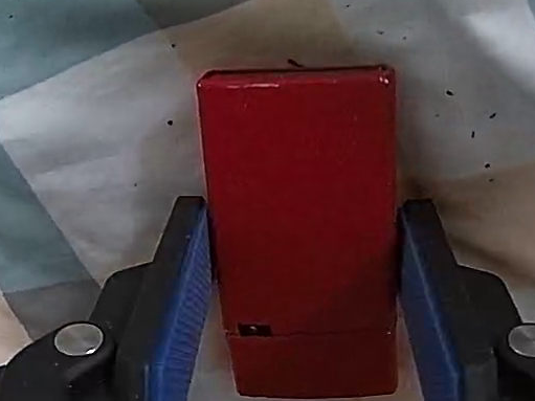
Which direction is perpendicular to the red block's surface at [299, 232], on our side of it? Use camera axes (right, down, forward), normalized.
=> (-0.12, 0.37, -0.92)
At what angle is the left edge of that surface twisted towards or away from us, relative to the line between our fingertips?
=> 5° away from us
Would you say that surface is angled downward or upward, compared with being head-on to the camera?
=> downward
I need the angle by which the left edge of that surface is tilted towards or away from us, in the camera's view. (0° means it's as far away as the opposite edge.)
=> 5° away from us
